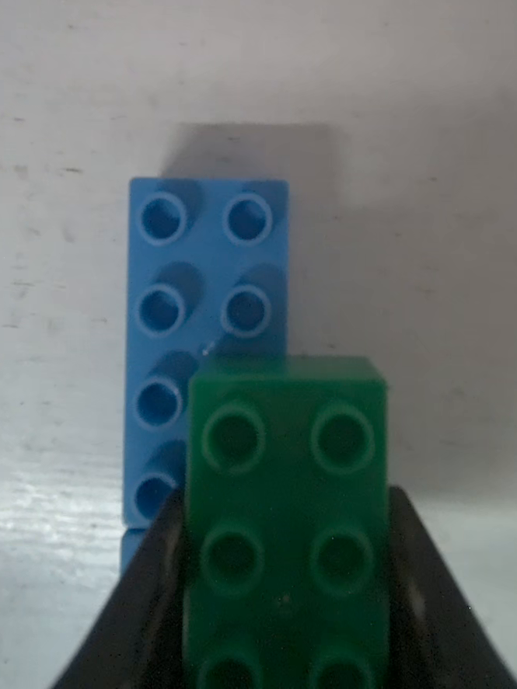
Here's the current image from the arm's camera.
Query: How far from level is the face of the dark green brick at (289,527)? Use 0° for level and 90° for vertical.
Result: 8°.
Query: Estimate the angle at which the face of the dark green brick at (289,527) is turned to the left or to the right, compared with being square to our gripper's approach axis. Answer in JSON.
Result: {"direction": "right", "degrees": 1}
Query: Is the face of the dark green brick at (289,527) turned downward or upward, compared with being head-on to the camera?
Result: Down.
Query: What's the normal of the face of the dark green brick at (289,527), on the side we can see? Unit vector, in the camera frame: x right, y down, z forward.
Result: [-0.04, 0.09, -0.99]
